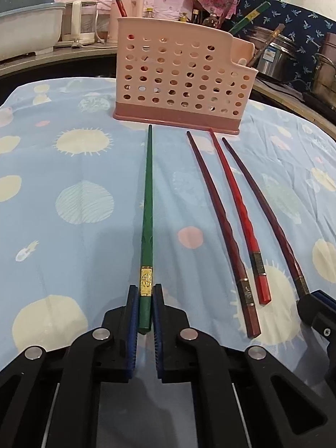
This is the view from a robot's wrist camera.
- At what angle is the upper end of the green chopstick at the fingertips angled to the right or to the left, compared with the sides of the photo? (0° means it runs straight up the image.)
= right by 2°
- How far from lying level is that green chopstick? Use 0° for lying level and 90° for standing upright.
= 2°
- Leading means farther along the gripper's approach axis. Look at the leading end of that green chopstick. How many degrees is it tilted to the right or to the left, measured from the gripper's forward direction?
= right by 2°
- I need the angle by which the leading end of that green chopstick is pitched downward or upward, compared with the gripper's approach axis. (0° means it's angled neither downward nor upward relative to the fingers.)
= up by 36°
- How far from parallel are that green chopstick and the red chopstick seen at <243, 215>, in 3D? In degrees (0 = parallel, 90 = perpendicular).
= 2°
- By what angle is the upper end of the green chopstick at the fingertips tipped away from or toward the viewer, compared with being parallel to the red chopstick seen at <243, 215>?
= away by 2°
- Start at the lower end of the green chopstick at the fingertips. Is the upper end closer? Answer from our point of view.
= no
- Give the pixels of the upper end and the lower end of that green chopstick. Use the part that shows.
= <150, 125> and <144, 334>
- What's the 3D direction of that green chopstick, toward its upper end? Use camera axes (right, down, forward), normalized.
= [-0.04, -0.75, 0.66]
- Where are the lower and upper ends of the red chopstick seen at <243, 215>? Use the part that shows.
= <266, 304> and <209, 129>
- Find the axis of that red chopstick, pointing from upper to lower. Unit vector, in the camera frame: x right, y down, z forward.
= [0.03, 0.77, -0.64]
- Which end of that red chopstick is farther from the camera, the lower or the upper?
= upper
